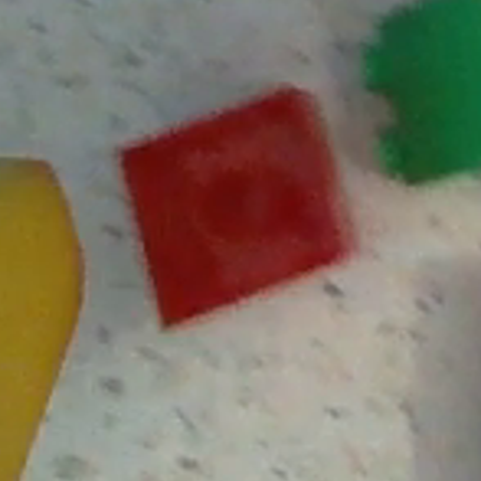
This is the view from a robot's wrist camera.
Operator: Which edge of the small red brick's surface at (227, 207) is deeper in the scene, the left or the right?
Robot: Left
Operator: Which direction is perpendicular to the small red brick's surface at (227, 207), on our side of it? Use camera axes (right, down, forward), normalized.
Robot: (-0.24, 0.02, -0.97)
